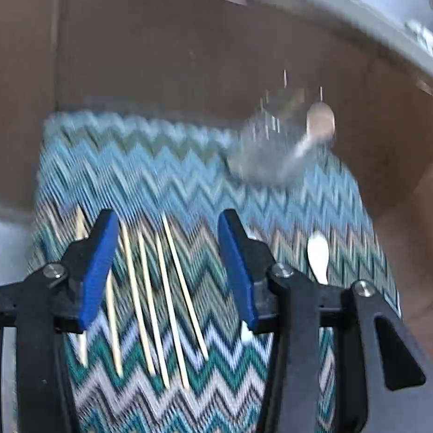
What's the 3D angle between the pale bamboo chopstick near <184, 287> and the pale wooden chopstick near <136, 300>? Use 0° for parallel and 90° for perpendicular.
2 degrees
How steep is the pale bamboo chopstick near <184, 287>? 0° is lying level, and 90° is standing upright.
0 degrees
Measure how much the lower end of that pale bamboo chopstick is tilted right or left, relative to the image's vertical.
17 degrees right
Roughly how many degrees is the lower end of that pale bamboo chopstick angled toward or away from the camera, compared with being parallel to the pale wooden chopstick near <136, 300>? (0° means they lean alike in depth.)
1 degree away from the camera
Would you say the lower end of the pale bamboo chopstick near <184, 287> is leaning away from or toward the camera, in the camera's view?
toward the camera
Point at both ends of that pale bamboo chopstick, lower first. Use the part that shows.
<207, 360> and <162, 213>
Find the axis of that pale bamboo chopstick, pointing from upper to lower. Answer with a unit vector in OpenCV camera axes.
x=0.34, y=0.84, z=-0.42
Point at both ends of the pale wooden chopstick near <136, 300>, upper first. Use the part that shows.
<123, 222> and <152, 376>
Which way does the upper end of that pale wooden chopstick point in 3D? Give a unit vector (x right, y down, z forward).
x=-0.31, y=-0.84, z=0.45
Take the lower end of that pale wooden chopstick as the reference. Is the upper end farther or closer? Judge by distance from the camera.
farther
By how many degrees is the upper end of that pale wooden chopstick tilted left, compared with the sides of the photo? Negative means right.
11
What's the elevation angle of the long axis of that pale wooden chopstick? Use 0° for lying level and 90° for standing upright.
1 degree
